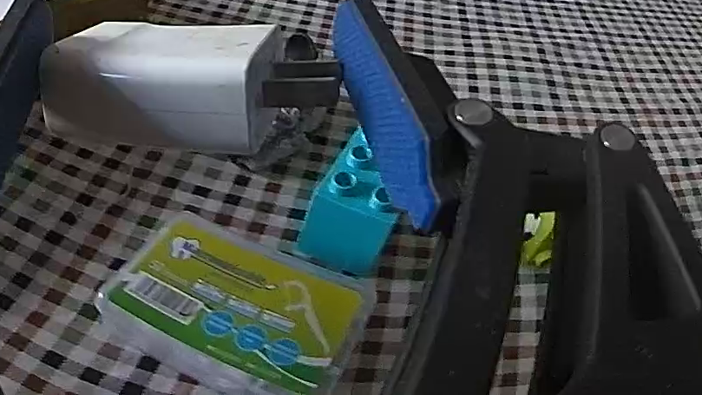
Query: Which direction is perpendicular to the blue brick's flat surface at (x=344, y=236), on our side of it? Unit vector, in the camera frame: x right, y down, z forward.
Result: [-0.37, 0.64, -0.67]
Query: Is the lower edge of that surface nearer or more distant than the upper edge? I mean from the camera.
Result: More distant.
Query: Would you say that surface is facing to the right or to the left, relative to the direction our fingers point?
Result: Left.
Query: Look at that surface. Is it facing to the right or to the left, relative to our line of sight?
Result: Left.
